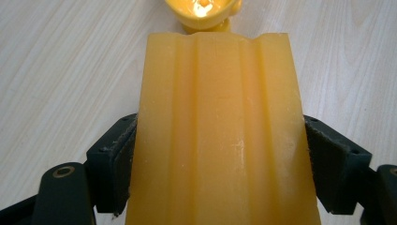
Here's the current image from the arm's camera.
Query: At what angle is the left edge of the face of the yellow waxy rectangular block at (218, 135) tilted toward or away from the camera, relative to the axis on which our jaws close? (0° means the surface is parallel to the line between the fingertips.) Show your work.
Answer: Normal (right, down, forward): [-0.02, -0.31, -0.95]
Line between the fingertips: [1.00, 0.00, 0.00]
Result: 1° away
